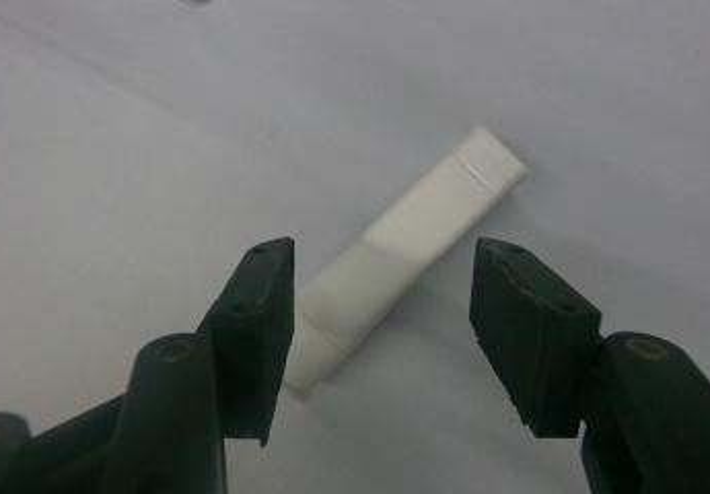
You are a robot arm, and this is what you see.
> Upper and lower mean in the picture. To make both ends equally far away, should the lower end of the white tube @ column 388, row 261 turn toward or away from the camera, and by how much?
turn it toward the camera by 1°
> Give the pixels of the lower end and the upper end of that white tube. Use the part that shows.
column 279, row 375 and column 500, row 143
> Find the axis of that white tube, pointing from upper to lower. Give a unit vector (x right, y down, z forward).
(-0.69, 0.73, 0.04)
